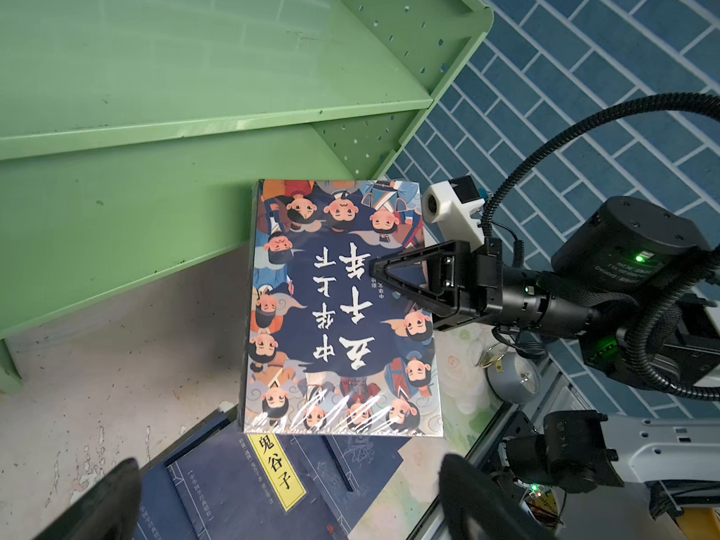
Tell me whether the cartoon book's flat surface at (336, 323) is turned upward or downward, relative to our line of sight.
upward

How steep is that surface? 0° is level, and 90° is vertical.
23°

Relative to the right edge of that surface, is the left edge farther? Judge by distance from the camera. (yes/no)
no

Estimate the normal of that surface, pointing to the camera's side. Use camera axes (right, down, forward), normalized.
[0.27, -0.35, -0.90]

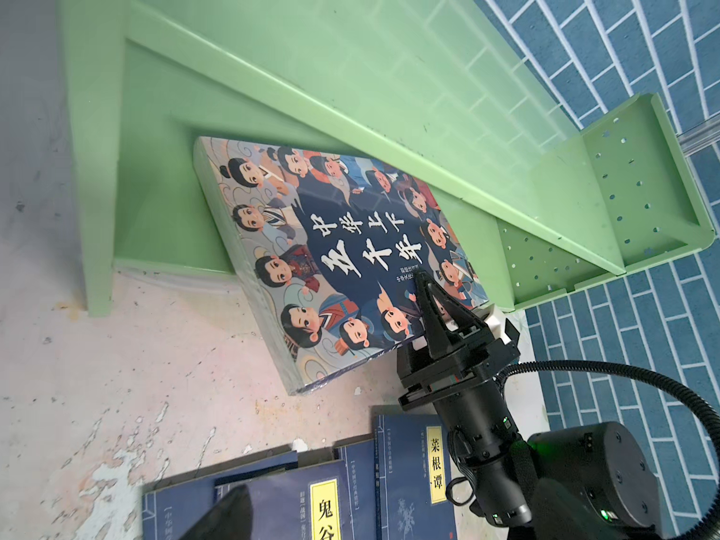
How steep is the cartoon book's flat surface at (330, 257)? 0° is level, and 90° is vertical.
6°

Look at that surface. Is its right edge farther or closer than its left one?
farther

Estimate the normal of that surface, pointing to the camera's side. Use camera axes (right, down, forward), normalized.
[0.53, -0.47, -0.70]

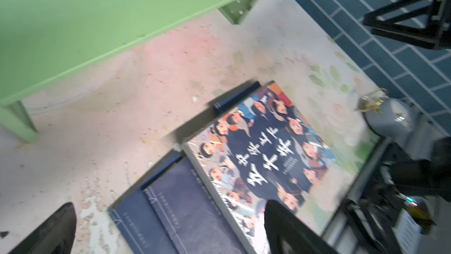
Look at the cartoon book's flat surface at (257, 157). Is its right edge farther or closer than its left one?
farther

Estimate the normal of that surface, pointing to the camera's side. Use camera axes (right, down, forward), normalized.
[0.49, -0.30, -0.82]

